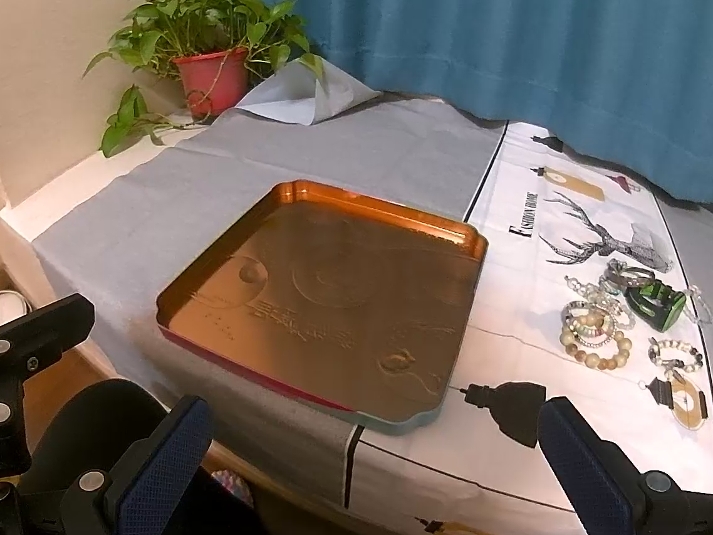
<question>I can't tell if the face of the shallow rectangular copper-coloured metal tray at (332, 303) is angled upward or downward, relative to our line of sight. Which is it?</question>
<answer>Upward</answer>
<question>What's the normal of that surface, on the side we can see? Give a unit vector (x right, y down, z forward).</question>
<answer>[0.02, -0.76, -0.65]</answer>
